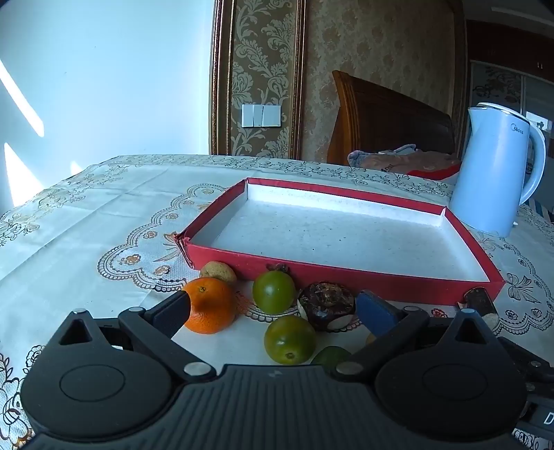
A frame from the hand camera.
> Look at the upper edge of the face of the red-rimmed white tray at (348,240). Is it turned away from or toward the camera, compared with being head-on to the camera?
away
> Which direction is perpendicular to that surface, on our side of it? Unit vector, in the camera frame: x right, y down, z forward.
(0.04, -0.87, -0.49)
